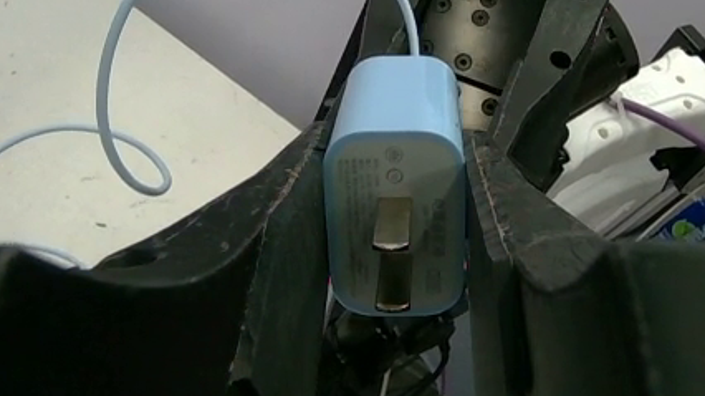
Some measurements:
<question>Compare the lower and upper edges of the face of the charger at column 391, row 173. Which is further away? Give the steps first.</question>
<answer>Normal (right, down, forward): (-0.08, 0.48, -0.87)
Result: The lower edge</answer>
